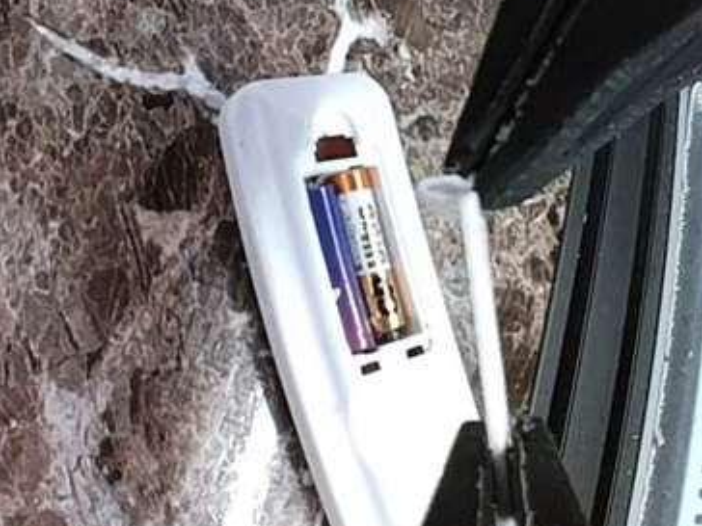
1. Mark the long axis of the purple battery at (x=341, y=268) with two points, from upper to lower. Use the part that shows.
(x=321, y=185) and (x=363, y=351)
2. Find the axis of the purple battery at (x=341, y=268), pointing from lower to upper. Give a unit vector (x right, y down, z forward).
x=-0.24, y=-0.97, z=0.02
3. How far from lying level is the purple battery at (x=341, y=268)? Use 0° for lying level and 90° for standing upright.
1 deg
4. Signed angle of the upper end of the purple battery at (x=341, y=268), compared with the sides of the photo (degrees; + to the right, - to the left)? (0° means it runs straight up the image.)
-14
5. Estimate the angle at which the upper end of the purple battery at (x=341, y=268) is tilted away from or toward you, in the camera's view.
away by 1 deg
